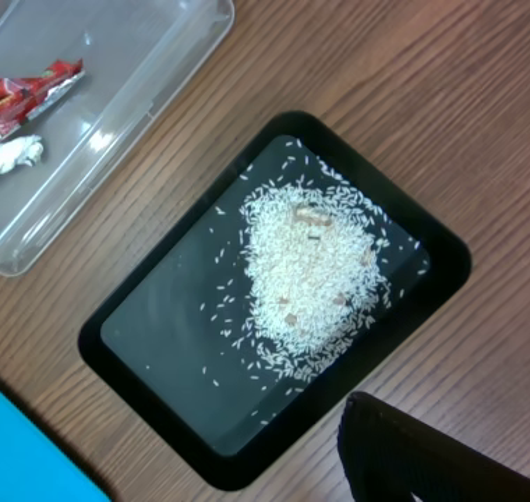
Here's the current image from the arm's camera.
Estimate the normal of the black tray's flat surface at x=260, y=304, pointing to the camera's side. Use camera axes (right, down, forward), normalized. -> (0.10, 0.04, -0.99)
